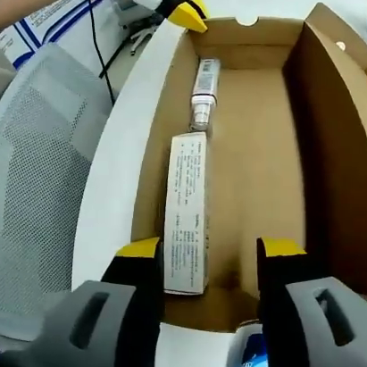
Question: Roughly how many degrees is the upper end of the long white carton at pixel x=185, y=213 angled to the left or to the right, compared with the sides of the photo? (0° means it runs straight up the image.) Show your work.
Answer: Ends: upper x=188, y=131; lower x=185, y=294
Result: 1° to the right

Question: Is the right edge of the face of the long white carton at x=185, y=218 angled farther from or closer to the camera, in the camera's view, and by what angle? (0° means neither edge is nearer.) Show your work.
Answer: Normal (right, down, forward): (-0.25, -0.29, -0.92)
Result: 14° closer to the camera

